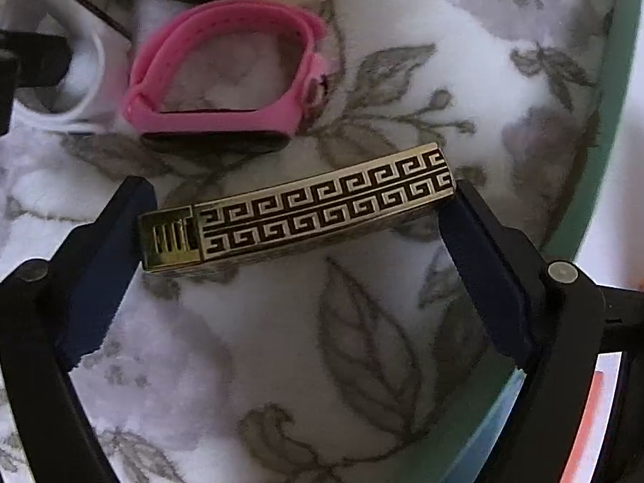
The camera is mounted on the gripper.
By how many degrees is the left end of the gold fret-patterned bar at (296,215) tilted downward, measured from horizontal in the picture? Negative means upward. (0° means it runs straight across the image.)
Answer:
14
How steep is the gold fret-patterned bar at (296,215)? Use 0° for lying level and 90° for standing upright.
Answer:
0 degrees
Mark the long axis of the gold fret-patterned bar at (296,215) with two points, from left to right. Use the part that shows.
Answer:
(139,247) and (450,169)
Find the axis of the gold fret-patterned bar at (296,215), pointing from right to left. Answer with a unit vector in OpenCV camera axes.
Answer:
(-0.97, 0.26, -0.02)
